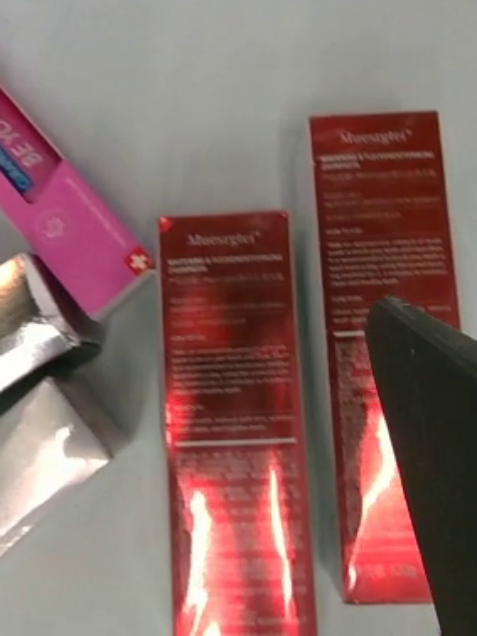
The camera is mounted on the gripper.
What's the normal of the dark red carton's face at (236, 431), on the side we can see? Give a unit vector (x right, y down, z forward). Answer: x=0.03, y=-0.07, z=-1.00
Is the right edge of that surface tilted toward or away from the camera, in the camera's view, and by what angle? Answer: 1° away from the camera
